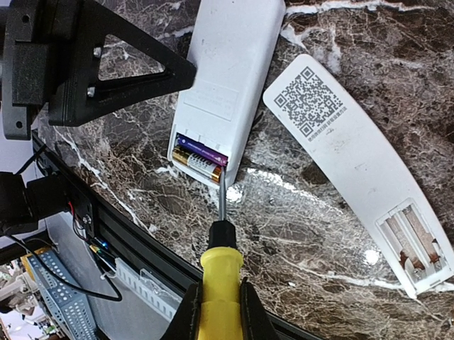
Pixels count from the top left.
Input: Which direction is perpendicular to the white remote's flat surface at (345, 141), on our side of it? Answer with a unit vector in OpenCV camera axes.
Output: (-0.50, 0.24, -0.83)
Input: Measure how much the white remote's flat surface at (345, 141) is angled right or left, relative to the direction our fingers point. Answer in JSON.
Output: {"direction": "left", "degrees": 32}
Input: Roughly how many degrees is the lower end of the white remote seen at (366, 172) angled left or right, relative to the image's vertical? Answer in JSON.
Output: {"direction": "right", "degrees": 35}
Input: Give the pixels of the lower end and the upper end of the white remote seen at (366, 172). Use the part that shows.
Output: (433, 287) and (282, 71)
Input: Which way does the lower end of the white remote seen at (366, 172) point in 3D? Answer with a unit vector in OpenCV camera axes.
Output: (0.63, 0.77, -0.08)
